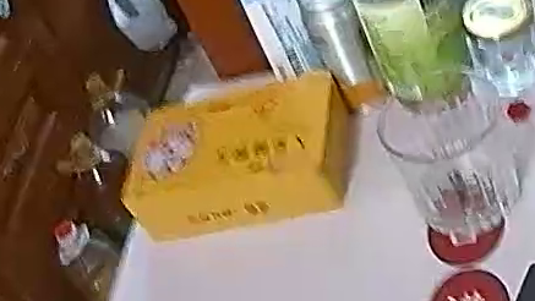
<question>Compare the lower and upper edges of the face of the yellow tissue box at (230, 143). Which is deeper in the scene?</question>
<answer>Upper.</answer>
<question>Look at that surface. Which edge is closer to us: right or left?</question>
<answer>Right.</answer>
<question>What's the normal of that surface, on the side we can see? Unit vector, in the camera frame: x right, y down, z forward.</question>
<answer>x=-0.41, y=-0.63, z=-0.66</answer>
